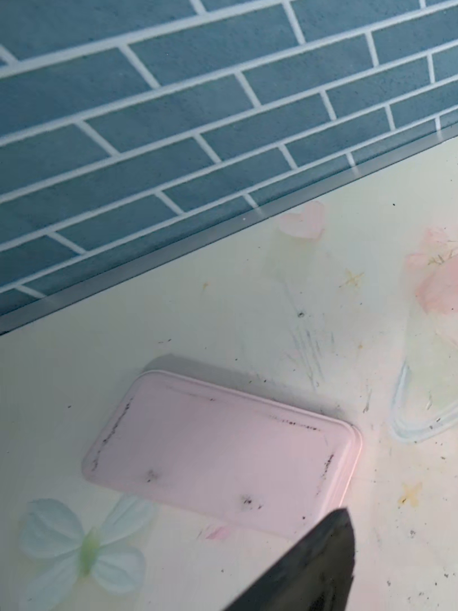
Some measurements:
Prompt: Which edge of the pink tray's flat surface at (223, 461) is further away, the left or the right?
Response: The left edge

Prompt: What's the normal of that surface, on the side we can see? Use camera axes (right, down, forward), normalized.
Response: x=-0.49, y=-0.40, z=-0.77

